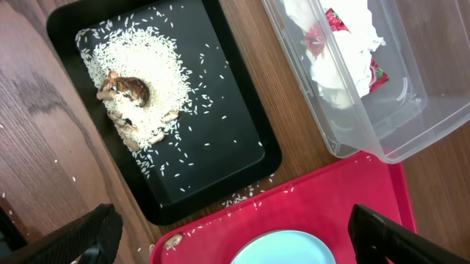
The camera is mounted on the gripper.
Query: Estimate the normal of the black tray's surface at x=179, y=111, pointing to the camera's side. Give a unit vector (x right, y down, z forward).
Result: x=0.20, y=0.08, z=-0.98
